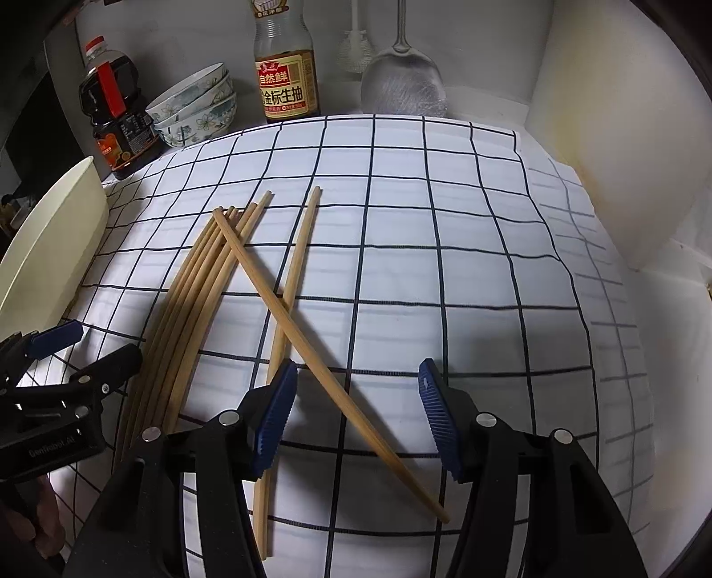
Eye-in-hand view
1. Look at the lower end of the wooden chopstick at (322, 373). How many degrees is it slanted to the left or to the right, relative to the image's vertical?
37 degrees right
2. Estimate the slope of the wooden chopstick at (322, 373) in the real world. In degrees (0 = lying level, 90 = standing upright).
2 degrees
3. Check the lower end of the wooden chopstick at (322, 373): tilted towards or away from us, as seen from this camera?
towards
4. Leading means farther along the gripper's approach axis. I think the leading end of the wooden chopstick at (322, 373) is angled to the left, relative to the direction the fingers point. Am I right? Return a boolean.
true
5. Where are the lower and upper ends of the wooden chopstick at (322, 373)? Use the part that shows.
(448, 521) and (215, 209)
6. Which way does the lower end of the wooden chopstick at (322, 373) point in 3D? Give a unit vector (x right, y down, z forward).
(0.61, 0.67, -0.43)
